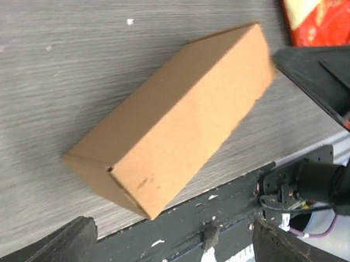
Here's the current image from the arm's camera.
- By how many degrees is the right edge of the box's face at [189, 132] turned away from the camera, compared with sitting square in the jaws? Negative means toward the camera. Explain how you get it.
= Normal (right, down, forward): x=0.58, y=0.00, z=-0.81
Line between the fingertips: x=1.00, y=0.00, z=0.00
Result: 36
